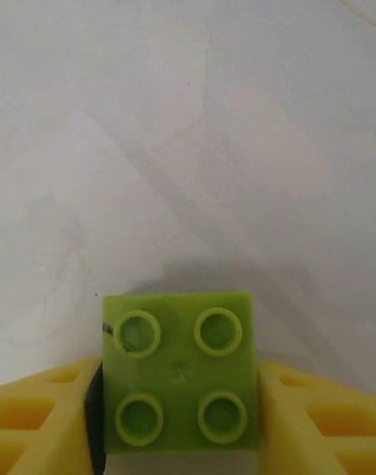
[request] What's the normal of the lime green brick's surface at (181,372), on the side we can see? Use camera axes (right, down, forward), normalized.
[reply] (0.02, -0.16, -0.99)
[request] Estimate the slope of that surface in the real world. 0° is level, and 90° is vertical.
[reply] 0 degrees
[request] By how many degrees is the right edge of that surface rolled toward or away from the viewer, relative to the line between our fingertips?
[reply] Toward by 1 degree
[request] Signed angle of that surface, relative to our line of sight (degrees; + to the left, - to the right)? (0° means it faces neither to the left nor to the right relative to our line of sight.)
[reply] 0
